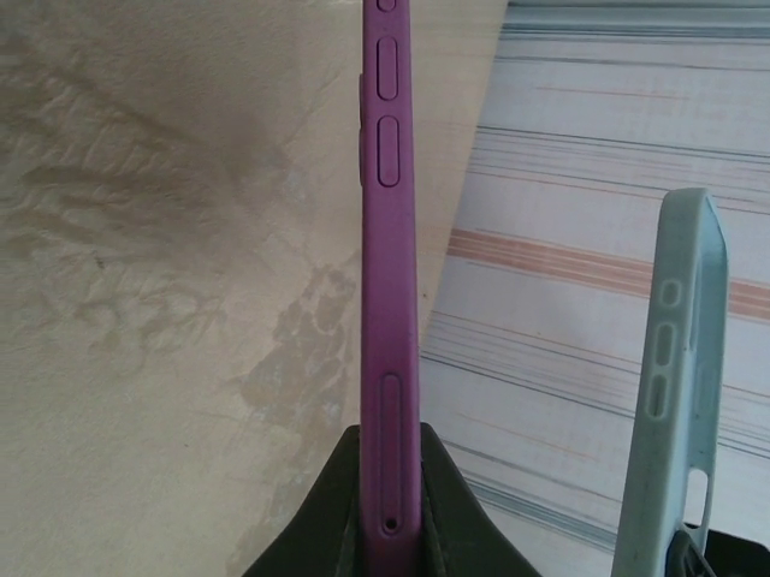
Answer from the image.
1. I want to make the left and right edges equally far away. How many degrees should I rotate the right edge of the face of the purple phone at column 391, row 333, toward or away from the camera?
Turn it 2 degrees toward the camera.
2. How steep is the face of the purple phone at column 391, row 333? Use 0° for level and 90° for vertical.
71 degrees.
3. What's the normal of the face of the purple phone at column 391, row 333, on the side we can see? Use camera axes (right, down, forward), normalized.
x=0.01, y=-0.20, z=-0.98
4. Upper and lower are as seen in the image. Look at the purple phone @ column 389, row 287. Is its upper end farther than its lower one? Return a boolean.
True
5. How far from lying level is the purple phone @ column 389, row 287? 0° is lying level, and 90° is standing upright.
18 degrees.
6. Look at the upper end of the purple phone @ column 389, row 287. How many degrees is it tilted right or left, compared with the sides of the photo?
1 degree left.
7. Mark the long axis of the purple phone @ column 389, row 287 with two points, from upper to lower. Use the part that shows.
column 386, row 0 and column 391, row 576
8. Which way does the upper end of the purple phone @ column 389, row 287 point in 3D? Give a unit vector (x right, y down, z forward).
x=-0.01, y=-0.98, z=0.20
